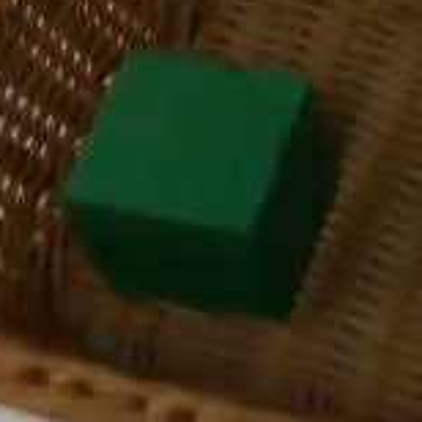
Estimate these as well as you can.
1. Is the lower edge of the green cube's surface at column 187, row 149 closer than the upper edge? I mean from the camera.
Yes
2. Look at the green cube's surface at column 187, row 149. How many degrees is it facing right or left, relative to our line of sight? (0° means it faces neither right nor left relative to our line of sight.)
14 degrees left
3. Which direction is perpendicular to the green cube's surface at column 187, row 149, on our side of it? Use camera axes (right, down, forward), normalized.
[-0.20, -0.51, -0.84]
